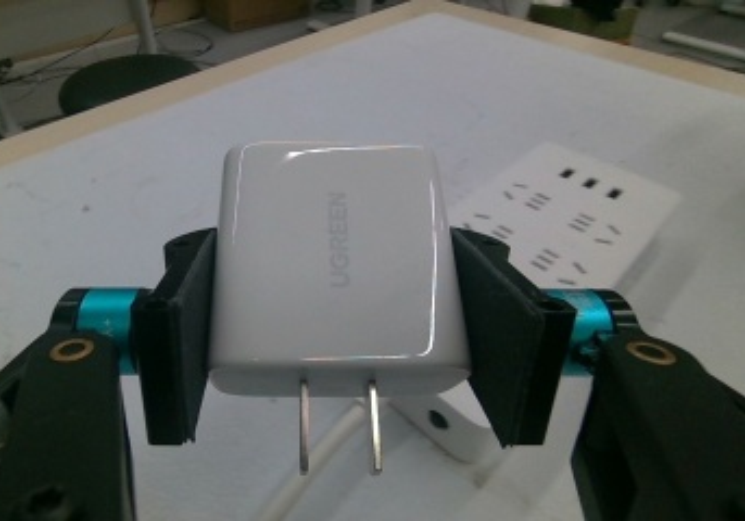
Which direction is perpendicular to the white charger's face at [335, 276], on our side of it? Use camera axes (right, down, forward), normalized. [0.14, -0.46, -0.88]
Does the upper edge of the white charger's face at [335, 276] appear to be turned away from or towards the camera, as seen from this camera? Away
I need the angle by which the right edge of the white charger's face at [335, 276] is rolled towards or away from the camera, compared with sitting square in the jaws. 1° towards
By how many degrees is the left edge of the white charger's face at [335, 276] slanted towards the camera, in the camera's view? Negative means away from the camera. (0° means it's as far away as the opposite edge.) 5
